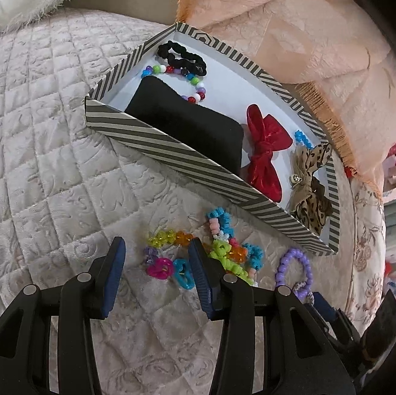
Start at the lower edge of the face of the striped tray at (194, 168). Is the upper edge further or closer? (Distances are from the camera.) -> Closer
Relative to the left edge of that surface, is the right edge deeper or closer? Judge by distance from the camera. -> Closer
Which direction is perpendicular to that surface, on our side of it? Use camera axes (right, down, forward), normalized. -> x=-0.31, y=0.87, z=-0.39
